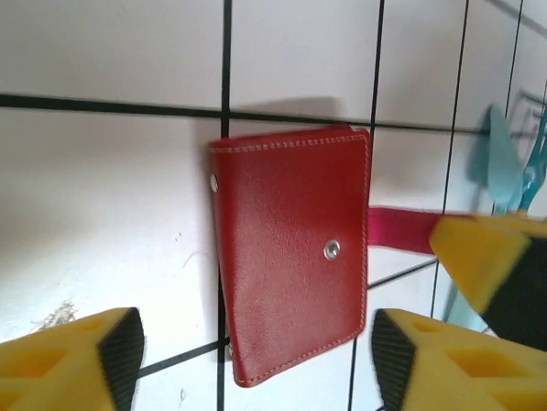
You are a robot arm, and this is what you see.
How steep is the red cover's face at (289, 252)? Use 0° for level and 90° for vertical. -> 8°
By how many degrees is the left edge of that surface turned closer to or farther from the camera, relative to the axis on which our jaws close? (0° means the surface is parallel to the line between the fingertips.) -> 29° closer to the camera
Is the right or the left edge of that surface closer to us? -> the left edge
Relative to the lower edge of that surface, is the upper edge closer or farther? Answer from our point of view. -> closer
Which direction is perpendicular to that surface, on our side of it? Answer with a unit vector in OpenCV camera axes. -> (0.53, 0.22, -0.82)
